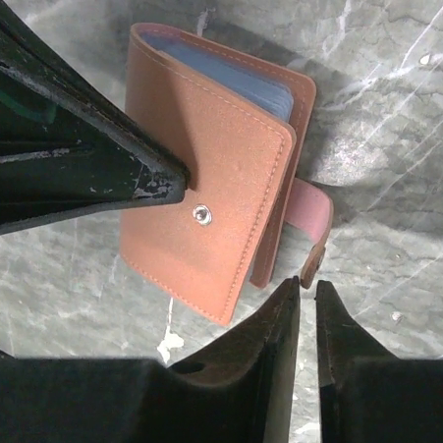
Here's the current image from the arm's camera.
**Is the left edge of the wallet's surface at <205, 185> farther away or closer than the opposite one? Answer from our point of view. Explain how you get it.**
Normal (right, down, forward): [-0.58, 0.40, -0.70]
Result: farther away

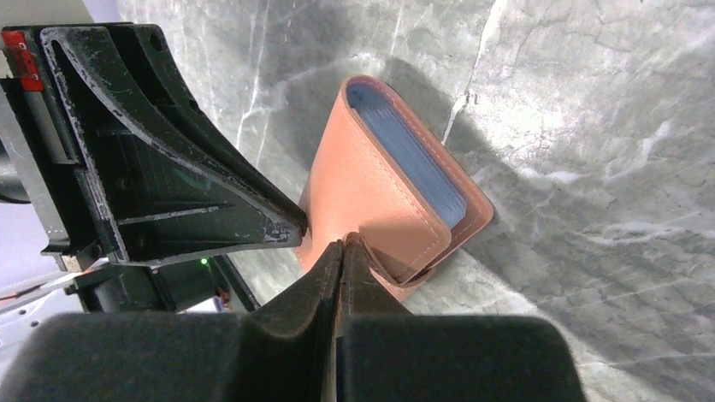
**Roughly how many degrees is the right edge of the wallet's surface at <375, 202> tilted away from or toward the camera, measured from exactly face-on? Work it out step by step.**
Normal (right, down, forward): [-0.76, 0.25, -0.60]
Result: toward by 49°

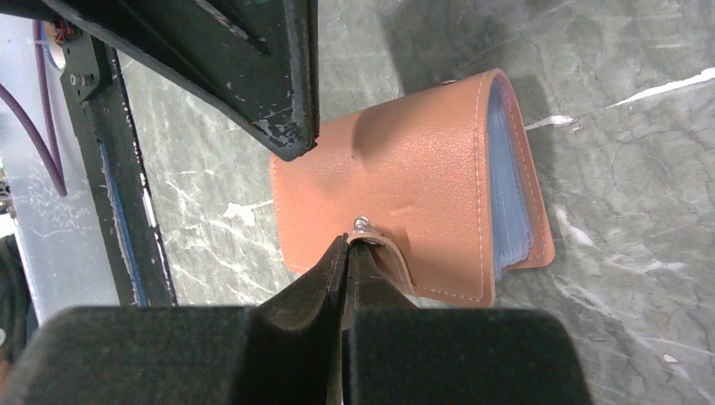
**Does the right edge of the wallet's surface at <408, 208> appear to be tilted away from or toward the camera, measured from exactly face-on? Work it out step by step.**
Normal (right, down, forward): [-0.63, 0.17, -0.76]
Result: toward

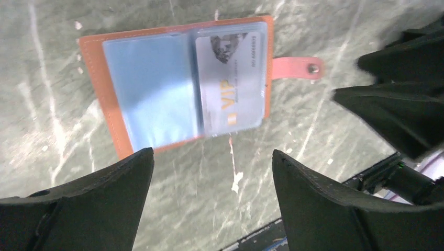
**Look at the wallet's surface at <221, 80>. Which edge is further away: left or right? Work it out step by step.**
Normal (right, down, forward): [0.32, 0.45, -0.83]
Result: right

